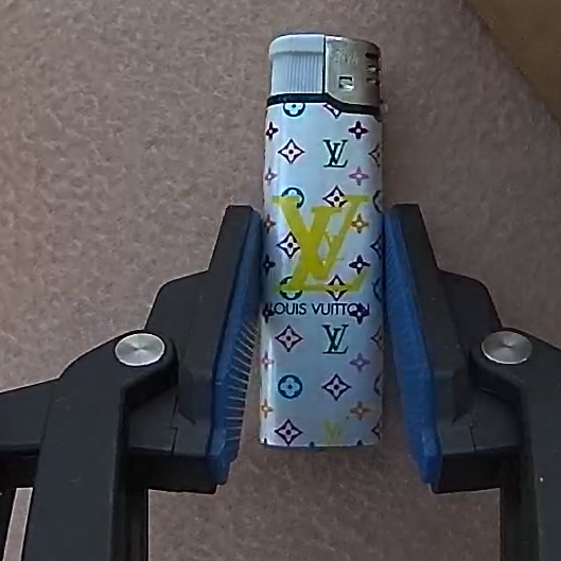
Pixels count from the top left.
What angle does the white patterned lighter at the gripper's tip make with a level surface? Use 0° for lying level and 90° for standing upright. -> 5 deg
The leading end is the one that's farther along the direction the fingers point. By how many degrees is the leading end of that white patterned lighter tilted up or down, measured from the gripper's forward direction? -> Up by 56 deg
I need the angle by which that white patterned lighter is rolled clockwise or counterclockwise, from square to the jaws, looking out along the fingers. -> Counterclockwise by 1 deg
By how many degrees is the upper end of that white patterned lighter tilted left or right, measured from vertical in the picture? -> 0 deg
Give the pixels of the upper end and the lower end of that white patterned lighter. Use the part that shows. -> x=321, y=34 and x=324, y=448
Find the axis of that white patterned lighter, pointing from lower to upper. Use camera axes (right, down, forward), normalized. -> x=0.00, y=-1.00, z=-0.02
